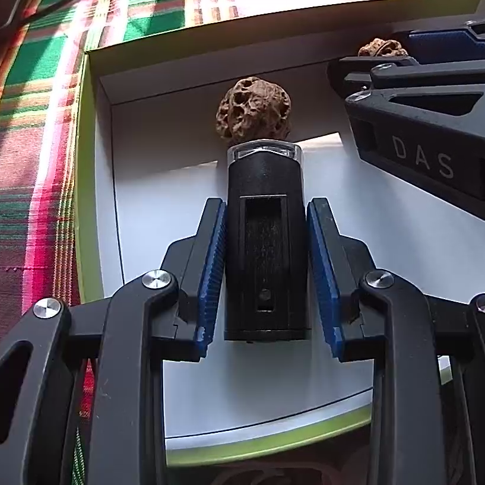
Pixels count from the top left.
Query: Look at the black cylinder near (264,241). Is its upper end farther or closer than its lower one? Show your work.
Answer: Ends: upper (262,139); lower (267,341)
Axis, lower to upper (right, down, forward): (0.00, -0.97, 0.25)
Result: Farther.
